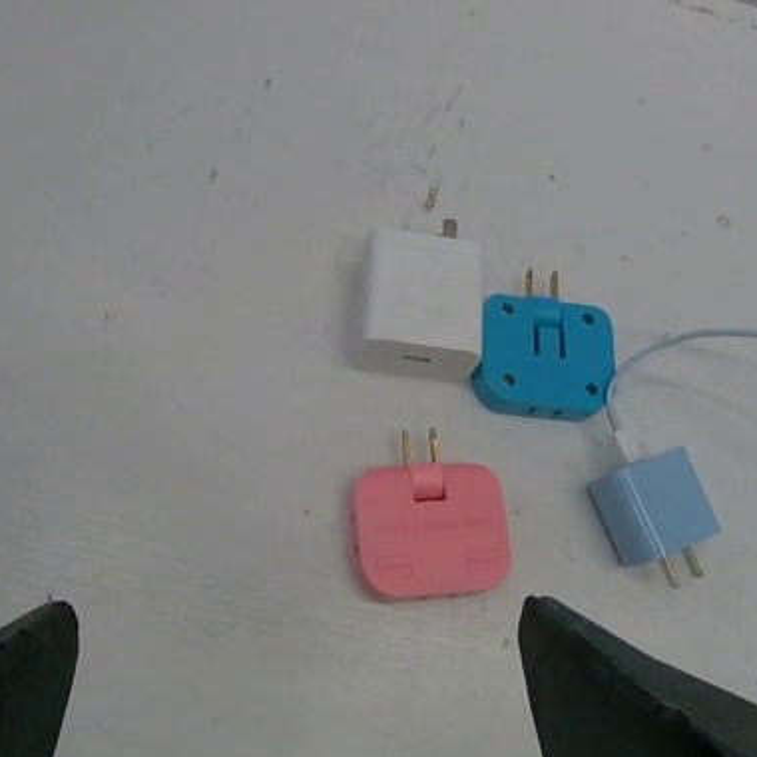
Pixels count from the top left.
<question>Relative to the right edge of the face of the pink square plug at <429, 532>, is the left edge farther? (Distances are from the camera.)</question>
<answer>No.</answer>
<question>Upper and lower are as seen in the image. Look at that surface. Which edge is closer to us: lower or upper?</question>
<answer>Lower.</answer>
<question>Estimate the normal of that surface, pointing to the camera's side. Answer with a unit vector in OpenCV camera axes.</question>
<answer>(0.20, -0.41, -0.89)</answer>
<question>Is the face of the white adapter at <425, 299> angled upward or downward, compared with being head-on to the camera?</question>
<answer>Up.</answer>
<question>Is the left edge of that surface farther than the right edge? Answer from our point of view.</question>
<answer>No.</answer>
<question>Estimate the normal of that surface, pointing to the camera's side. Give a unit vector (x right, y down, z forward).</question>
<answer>(0.21, -0.40, -0.89)</answer>
